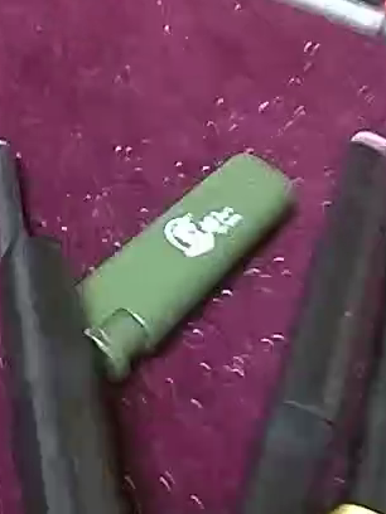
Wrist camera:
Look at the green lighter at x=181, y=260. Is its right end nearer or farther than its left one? farther
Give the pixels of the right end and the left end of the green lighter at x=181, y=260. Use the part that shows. x=278, y=168 and x=84, y=353
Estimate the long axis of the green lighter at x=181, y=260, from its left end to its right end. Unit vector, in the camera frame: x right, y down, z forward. (0.53, -0.52, 0.67)
